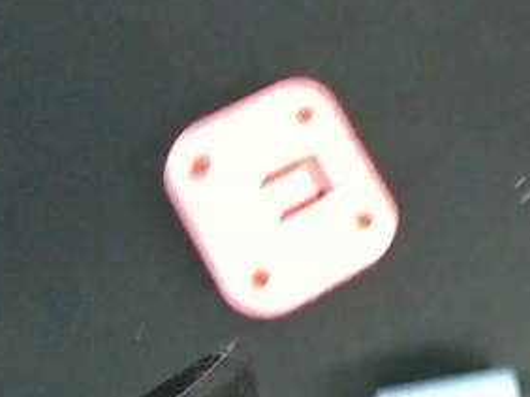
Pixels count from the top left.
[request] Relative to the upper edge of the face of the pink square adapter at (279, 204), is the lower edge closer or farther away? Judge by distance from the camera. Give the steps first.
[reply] Normal (right, down, forward): (-0.11, -0.17, -0.98)
Result: closer
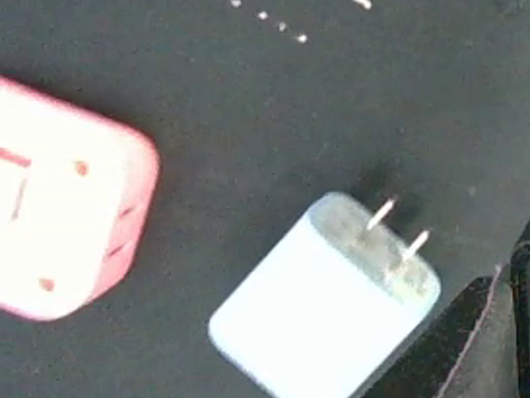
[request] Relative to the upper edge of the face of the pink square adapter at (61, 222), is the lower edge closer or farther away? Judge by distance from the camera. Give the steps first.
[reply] Normal (right, down, forward): (-0.44, 0.28, -0.85)
Result: farther away
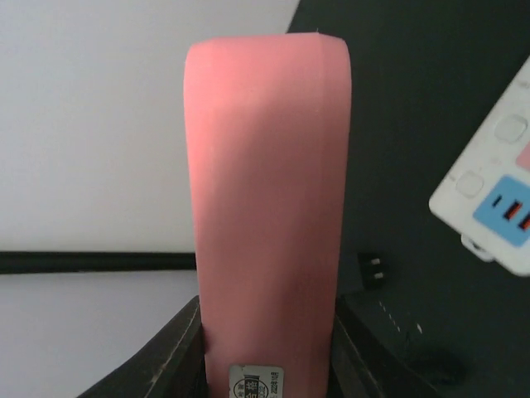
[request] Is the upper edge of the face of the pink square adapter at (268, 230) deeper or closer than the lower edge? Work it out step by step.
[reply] Normal (right, down, forward): (-0.08, 0.25, -0.96)
Result: closer
